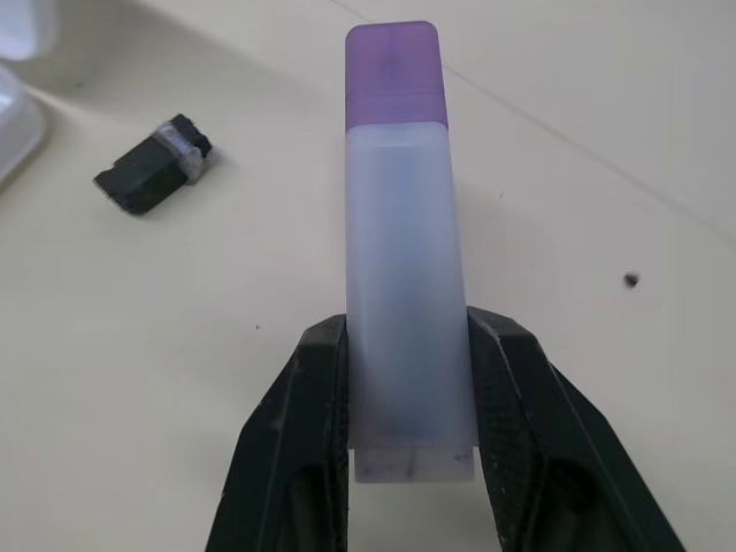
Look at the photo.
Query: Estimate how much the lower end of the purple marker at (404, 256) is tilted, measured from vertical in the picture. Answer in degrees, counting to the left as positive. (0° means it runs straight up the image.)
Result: -3
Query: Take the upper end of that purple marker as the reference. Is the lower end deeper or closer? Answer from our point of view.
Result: Closer
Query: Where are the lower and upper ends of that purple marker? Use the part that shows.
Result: (416, 481) and (391, 23)
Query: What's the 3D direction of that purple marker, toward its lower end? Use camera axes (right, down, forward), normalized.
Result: x=0.02, y=0.95, z=-0.31
